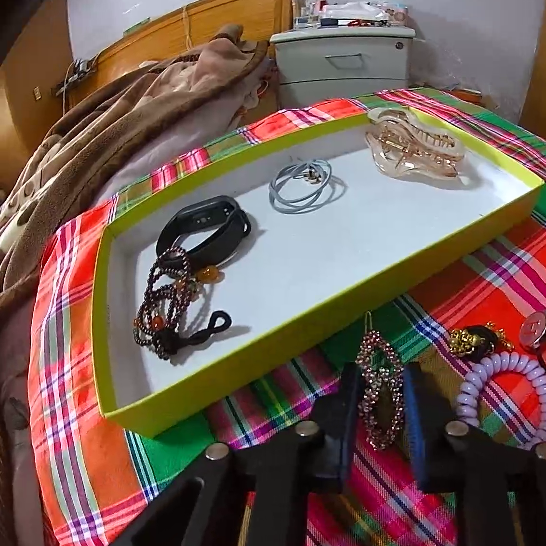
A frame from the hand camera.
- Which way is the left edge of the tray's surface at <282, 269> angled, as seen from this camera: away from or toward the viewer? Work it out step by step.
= Normal (right, down, forward): x=-0.24, y=-0.63, z=-0.74
Result: Away.
